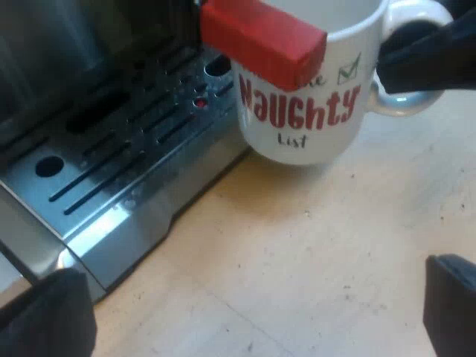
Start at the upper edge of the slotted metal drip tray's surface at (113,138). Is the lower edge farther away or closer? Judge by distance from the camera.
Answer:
closer
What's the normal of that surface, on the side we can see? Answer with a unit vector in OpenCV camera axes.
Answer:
(-0.02, -0.60, -0.80)
